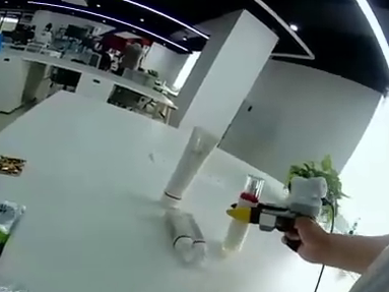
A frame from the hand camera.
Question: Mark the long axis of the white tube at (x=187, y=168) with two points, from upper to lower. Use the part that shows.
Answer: (x=207, y=132) and (x=166, y=205)

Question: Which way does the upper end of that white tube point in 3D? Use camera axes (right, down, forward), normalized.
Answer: (0.48, -0.86, -0.19)

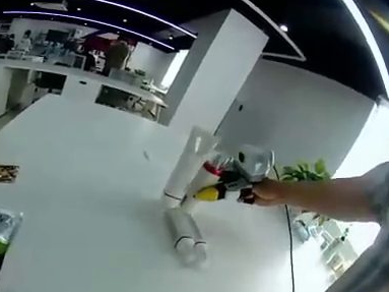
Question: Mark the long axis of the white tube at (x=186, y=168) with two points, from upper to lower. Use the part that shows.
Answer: (x=206, y=130) and (x=165, y=206)

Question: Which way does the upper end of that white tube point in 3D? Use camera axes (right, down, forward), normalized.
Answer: (0.47, -0.87, -0.16)

